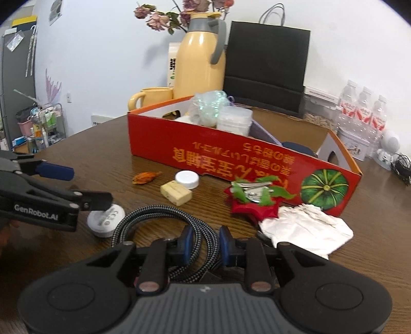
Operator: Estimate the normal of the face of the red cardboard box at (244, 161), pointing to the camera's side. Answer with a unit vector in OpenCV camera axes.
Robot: x=-0.41, y=0.45, z=-0.79
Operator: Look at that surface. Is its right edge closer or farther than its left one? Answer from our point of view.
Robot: closer
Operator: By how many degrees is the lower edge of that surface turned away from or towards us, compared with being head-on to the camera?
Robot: away by 26°
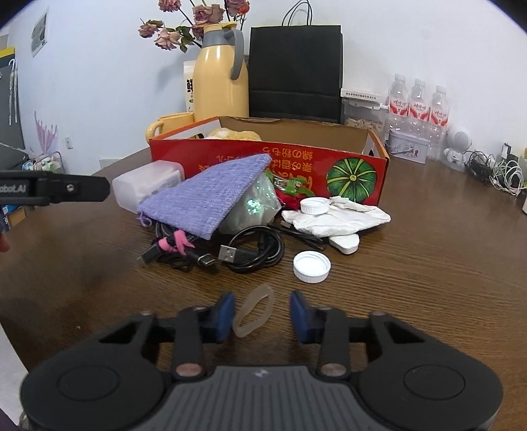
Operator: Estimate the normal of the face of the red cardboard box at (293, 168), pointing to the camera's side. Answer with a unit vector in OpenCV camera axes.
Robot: x=-0.30, y=0.51, z=-0.81
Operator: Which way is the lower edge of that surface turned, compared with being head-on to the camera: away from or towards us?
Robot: away
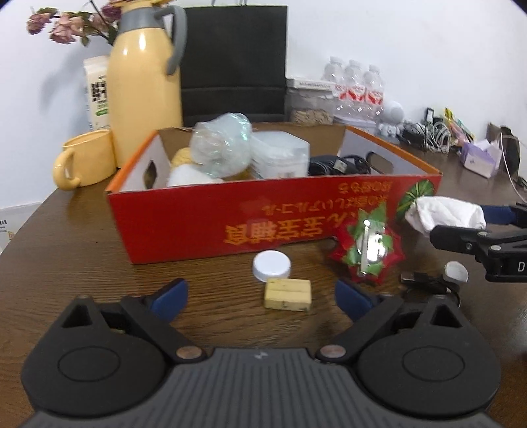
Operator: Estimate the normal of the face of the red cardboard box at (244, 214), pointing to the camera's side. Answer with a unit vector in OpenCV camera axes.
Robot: x=0.22, y=0.56, z=-0.79
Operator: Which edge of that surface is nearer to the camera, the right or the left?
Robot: left
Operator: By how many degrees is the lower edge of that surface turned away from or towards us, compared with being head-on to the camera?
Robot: away by 35°
